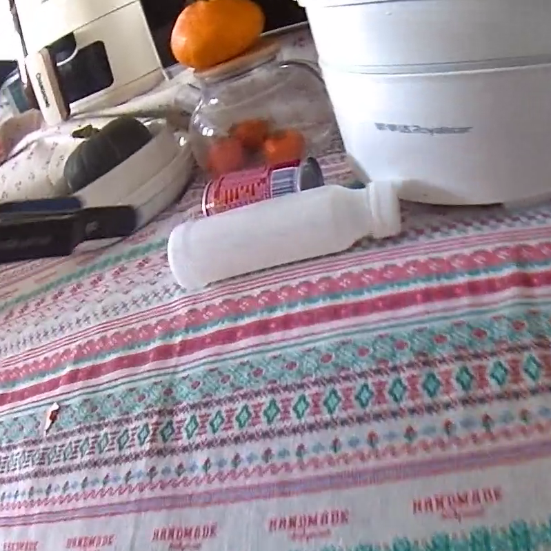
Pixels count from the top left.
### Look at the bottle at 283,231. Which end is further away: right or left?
The left end

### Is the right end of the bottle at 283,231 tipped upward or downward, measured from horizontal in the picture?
Upward

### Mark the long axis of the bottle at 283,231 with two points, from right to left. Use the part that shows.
399,207 and 169,264

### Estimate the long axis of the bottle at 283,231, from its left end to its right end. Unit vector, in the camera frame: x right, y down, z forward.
x=0.94, y=-0.20, z=-0.26

